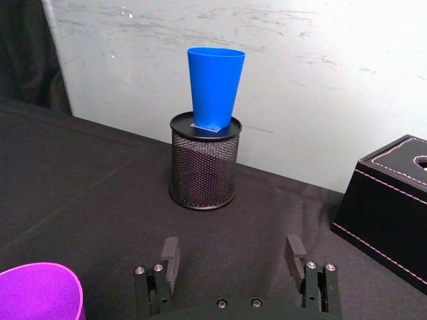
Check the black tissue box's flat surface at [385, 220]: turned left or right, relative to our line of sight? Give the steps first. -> Normal (right, down, forward): [-0.80, 0.27, -0.53]
Result: left
